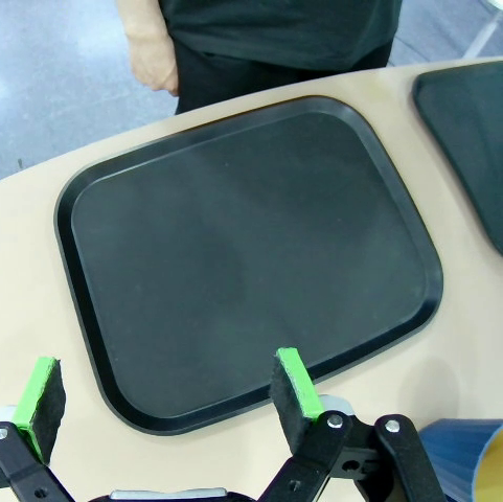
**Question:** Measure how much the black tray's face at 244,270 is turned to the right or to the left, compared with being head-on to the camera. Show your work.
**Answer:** Normal (right, down, forward): [0.13, -0.28, -0.95]
Result: Right by 7°

